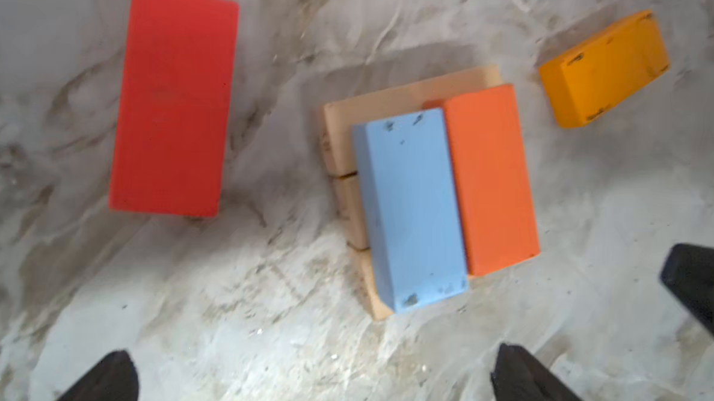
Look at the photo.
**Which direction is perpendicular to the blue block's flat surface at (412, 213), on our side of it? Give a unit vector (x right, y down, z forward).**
(0.35, 0.13, -0.93)

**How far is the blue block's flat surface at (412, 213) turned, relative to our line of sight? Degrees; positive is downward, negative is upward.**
10

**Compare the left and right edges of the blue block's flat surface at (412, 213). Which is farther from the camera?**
The right edge.

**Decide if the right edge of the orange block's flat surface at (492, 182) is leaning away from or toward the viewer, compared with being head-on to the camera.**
Away from the viewer.

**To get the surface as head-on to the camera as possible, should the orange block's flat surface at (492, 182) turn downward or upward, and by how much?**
Turn it upward by 6 degrees.

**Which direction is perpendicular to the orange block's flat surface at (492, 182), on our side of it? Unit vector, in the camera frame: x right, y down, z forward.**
(0.35, 0.12, -0.93)

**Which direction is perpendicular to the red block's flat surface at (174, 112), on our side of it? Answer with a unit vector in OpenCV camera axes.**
(0.35, 0.12, -0.93)

